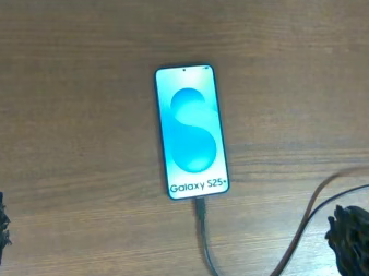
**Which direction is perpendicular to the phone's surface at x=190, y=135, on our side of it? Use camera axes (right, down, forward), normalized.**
[0.18, -0.03, -0.98]

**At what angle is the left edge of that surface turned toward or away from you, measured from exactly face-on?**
toward me by 11°

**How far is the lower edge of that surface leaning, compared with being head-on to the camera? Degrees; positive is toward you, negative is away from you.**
2

